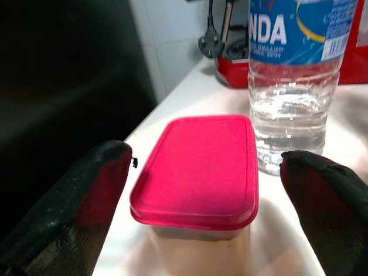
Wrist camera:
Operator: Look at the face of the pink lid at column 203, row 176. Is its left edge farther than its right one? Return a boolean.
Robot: True
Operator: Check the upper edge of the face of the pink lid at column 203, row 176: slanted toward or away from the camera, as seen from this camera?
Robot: Away.
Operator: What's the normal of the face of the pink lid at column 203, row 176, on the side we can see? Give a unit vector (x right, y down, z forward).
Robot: x=-0.18, y=-0.82, z=-0.54
